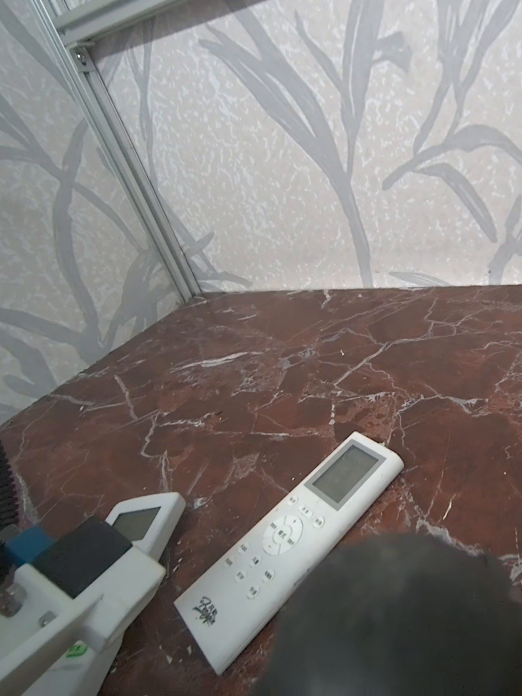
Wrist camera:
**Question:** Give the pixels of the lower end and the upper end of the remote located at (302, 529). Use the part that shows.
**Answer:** (194, 643) and (385, 441)

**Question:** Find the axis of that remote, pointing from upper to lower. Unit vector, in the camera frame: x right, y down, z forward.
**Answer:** [-0.78, 0.51, -0.36]

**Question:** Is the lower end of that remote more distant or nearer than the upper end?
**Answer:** Nearer

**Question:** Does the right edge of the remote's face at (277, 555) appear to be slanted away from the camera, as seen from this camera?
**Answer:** No

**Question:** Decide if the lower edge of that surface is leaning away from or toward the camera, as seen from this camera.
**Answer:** Toward the camera

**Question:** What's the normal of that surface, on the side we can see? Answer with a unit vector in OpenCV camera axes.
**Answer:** [-0.35, -0.83, -0.43]

